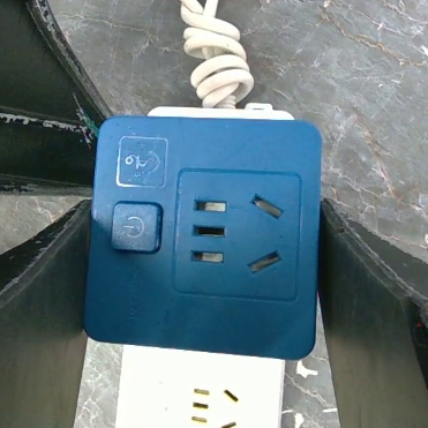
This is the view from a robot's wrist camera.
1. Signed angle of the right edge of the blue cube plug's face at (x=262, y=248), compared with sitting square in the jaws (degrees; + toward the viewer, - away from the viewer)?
6
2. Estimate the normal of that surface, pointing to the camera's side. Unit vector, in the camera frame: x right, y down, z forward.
[-0.10, -0.04, -0.99]
